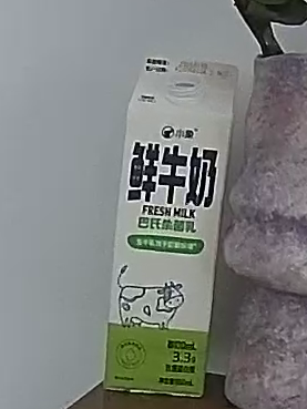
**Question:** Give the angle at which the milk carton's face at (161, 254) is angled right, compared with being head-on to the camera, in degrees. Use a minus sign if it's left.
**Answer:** -5

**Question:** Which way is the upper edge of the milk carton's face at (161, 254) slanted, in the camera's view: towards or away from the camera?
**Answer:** towards

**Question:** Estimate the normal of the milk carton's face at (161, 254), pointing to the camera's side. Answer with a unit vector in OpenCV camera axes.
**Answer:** (-0.10, 0.08, -0.99)

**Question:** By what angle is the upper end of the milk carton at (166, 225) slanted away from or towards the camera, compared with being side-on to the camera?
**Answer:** towards by 6°

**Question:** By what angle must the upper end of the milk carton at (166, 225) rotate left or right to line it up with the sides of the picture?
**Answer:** turn it left by 5°

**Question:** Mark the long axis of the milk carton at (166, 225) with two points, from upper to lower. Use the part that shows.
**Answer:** (183, 59) and (154, 393)

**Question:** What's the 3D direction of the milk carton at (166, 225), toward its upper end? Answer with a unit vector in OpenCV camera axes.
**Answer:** (0.08, -0.99, -0.08)

